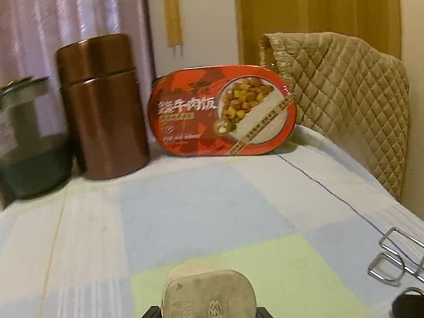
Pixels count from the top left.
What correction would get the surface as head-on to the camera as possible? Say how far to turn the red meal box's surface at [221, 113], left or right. Turn it right by 4°.
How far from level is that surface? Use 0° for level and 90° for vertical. 74°.
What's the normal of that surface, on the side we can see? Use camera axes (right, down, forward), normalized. x=-0.11, y=0.10, z=-0.99
